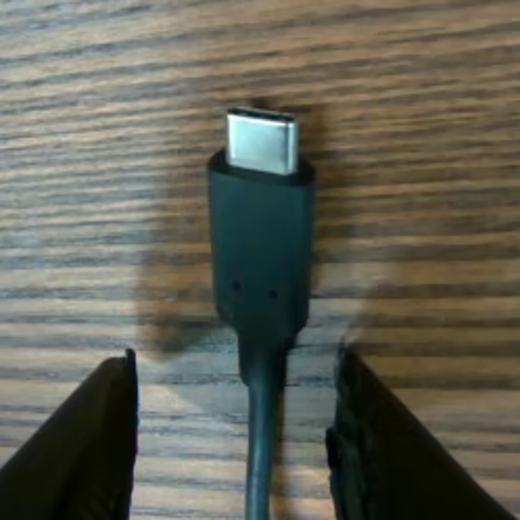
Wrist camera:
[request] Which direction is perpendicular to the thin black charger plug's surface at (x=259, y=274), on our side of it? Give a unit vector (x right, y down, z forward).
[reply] x=-0.21, y=0.63, z=-0.75
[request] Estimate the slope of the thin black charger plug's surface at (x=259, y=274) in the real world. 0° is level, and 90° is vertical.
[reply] 2°
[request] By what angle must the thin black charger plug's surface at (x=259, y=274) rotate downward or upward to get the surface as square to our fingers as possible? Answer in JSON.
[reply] {"turn": "up", "degrees": 6}
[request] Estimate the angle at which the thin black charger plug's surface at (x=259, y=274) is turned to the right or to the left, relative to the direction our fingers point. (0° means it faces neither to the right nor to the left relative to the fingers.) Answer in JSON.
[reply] {"direction": "left", "degrees": 14}
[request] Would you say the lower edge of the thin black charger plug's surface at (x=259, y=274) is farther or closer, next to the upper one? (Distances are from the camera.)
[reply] farther
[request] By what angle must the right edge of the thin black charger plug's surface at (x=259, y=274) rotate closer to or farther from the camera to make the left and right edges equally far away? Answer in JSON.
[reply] {"turn": "farther", "degrees": 16}
